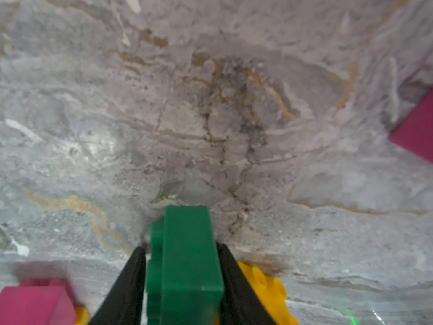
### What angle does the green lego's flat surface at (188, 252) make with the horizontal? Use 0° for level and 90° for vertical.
79 degrees.

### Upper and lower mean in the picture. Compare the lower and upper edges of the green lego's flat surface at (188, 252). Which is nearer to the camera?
Lower.

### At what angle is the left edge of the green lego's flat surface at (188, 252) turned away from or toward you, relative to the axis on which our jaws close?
4 degrees toward.

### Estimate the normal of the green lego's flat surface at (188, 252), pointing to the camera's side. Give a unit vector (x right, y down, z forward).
x=0.20, y=-0.71, z=-0.67

